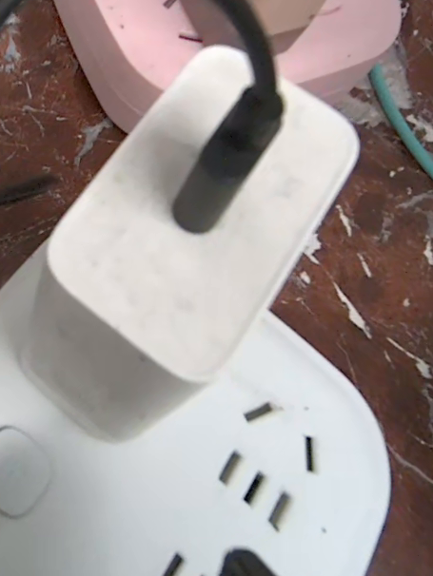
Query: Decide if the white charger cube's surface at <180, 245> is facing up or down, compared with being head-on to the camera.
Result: Up.
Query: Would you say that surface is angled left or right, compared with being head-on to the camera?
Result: Right.
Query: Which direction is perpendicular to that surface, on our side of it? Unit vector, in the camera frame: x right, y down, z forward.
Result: x=0.32, y=-0.33, z=-0.89
